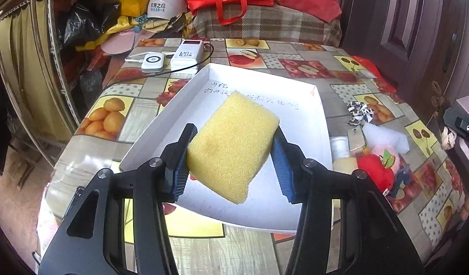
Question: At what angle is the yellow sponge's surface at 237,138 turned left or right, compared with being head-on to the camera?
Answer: right by 10 deg

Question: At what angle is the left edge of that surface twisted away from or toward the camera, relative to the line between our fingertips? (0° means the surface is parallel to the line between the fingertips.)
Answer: toward the camera by 7 deg

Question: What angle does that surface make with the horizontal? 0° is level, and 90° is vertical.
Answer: 19 deg

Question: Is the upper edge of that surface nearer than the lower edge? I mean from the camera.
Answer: no

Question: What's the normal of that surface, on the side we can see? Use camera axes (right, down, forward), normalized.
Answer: x=0.15, y=-0.36, z=-0.92

